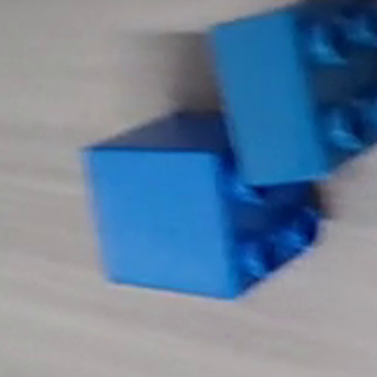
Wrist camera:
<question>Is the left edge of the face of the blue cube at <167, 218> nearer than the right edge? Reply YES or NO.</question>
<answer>NO</answer>
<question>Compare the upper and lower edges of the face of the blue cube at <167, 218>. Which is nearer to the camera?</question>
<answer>The upper edge</answer>
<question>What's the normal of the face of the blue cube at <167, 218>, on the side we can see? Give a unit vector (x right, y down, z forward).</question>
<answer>(-0.63, 0.28, -0.72)</answer>
